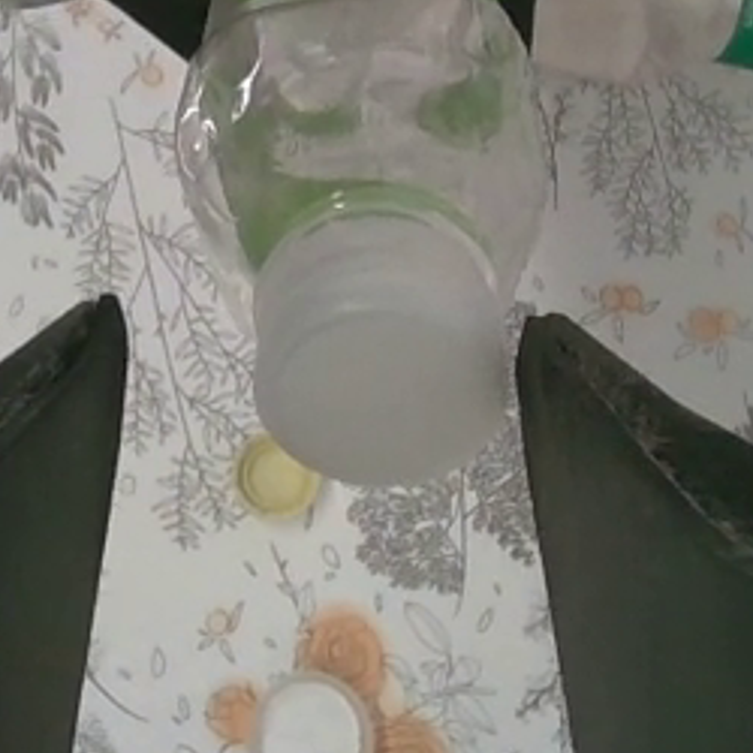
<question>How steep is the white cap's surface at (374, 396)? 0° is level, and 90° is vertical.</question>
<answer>48°</answer>
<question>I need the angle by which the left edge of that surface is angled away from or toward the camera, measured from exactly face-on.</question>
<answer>toward by 3°</answer>
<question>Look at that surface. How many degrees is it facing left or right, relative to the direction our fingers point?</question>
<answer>right by 1°</answer>
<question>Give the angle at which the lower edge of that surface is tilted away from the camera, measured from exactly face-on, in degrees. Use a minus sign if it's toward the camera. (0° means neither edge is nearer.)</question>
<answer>38</answer>
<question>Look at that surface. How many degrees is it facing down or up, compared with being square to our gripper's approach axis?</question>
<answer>up by 22°</answer>
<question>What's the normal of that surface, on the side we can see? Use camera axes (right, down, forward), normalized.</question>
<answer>[0.04, 0.60, -0.80]</answer>
